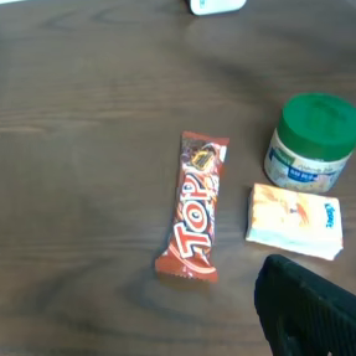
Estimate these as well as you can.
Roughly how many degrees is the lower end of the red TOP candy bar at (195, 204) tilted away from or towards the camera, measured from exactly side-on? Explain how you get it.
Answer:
Ends: lower (185, 278); upper (204, 134)
Axis, upper to lower (right, down, forward): (-0.14, 0.82, -0.55)
Result: Towards by 31 deg.
